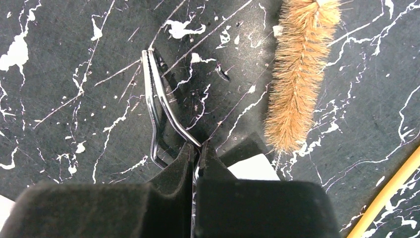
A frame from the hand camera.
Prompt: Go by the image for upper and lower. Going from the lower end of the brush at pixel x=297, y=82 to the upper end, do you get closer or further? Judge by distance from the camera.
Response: closer

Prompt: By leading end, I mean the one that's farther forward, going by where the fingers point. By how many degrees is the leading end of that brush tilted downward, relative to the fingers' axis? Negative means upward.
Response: -69

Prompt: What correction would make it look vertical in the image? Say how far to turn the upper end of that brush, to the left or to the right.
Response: turn it left by 11 degrees

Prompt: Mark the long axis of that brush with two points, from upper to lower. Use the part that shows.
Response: x=312, y=0 and x=283, y=153

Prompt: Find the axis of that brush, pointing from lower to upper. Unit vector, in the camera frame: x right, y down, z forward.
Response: (-0.01, -0.88, -0.47)

